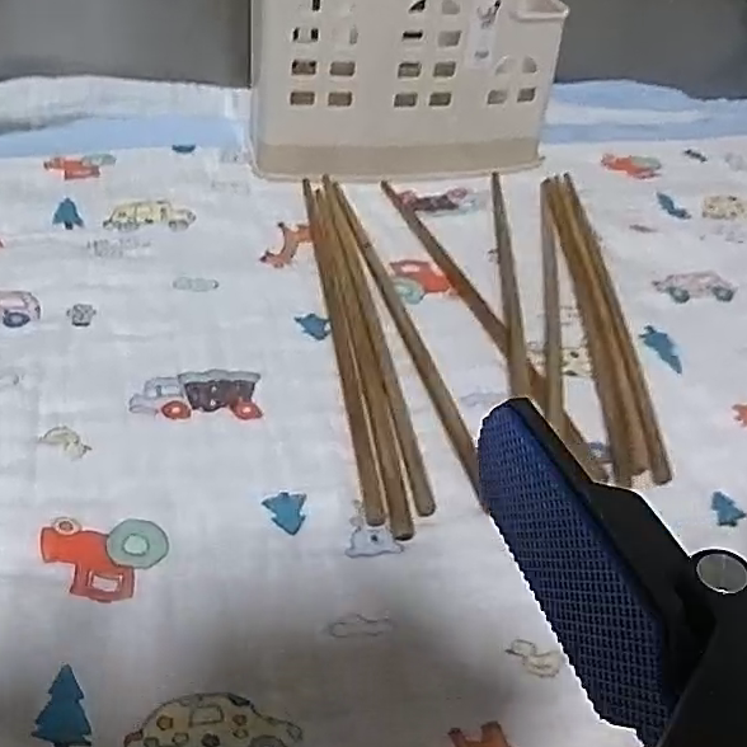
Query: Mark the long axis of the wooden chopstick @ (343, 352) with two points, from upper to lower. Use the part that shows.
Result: (305, 179) and (376, 525)
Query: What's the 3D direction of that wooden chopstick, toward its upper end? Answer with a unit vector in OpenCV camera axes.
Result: (-0.18, -0.71, 0.68)
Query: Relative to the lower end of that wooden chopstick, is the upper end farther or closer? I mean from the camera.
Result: Farther.
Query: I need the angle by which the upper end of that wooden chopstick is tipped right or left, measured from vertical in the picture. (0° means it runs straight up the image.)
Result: 12° left.
